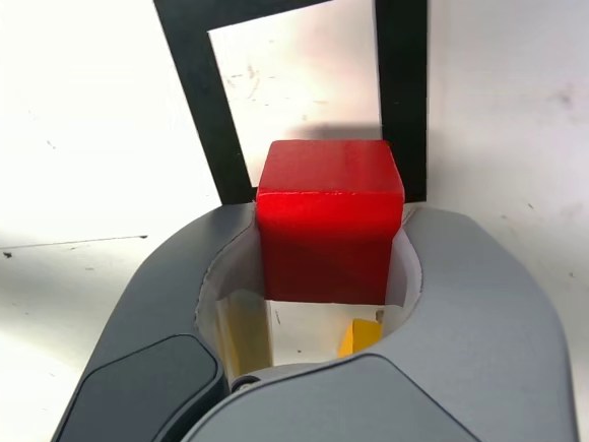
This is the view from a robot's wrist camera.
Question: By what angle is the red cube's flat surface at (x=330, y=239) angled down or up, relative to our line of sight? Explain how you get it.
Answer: Normal (right, down, forward): [-0.08, 0.45, -0.89]
Result: down by 29°

